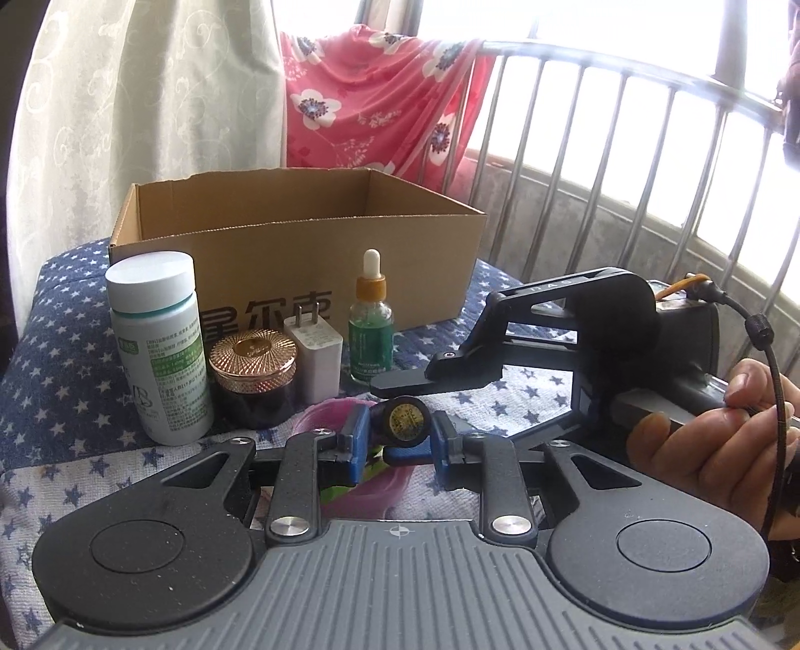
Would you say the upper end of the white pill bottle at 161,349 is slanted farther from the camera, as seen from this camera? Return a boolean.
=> False
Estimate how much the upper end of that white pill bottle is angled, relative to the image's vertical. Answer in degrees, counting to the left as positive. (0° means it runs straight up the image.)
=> 9
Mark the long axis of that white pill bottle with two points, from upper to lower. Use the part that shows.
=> 151,252 and 182,444
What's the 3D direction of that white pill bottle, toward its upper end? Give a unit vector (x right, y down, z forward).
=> (0.14, -0.90, -0.41)
